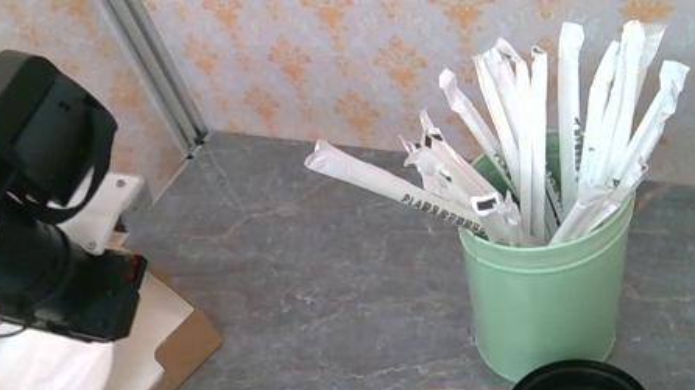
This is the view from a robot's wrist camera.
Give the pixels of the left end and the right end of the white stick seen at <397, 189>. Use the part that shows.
<309, 151> and <487, 228>
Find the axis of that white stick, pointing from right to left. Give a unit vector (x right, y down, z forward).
x=-0.71, y=-0.28, z=-0.64
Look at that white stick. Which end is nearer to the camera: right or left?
left
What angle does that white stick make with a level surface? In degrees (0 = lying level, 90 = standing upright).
53 degrees
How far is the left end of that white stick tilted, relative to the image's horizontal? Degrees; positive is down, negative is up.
-23
